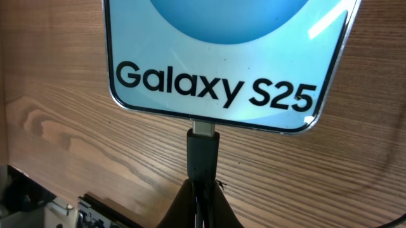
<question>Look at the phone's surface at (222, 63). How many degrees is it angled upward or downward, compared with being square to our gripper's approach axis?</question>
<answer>5 degrees upward</answer>
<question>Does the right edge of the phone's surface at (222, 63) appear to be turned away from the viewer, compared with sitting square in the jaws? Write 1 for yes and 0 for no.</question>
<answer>0</answer>
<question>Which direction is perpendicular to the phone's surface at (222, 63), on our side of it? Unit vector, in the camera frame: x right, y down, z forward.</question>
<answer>[-0.15, 0.33, -0.93]</answer>
